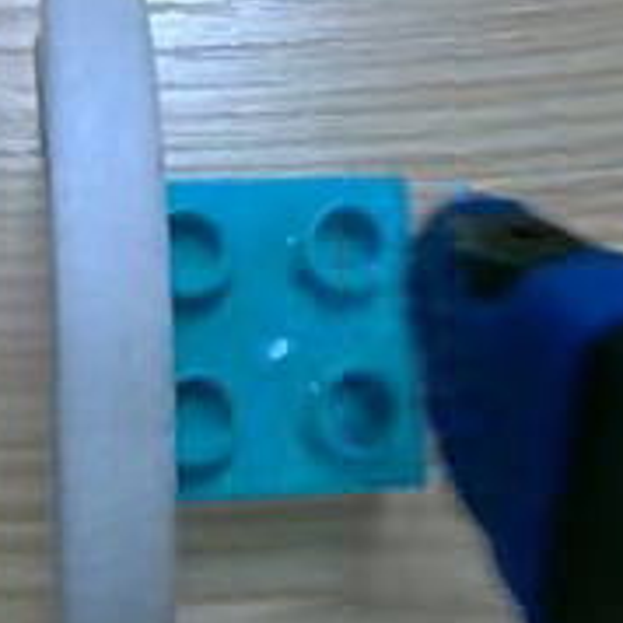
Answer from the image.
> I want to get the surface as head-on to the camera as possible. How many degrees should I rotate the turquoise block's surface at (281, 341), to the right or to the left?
Turn it to the left by 7 deg
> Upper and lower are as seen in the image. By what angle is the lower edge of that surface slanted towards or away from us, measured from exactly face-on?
Towards us by 6 deg
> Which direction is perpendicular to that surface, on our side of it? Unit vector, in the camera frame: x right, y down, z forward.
x=0.14, y=-0.12, z=-0.98
